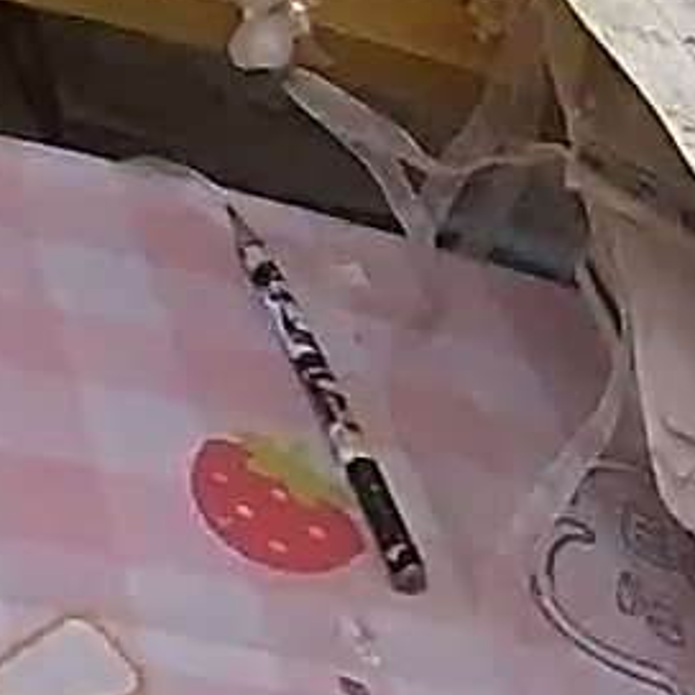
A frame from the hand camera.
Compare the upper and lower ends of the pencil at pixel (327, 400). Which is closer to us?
Lower.

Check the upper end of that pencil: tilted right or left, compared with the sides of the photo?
Left.

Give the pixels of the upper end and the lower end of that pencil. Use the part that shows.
(229, 209) and (415, 596)

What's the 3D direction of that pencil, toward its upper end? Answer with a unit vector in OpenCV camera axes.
[-0.32, -0.60, 0.73]

